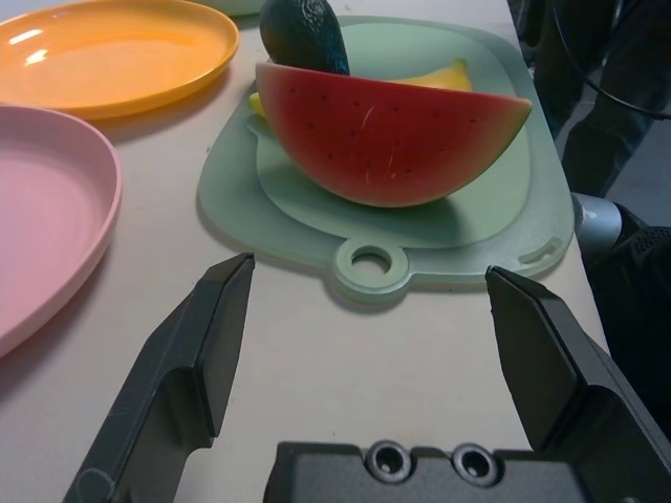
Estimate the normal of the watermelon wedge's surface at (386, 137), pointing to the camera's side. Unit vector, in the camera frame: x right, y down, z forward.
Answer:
(-0.34, 0.41, -0.85)
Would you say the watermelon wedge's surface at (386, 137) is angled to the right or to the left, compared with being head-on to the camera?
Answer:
to the left
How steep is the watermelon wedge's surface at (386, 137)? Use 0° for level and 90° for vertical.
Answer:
69 degrees
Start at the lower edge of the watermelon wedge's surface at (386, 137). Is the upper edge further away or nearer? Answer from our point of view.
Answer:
nearer
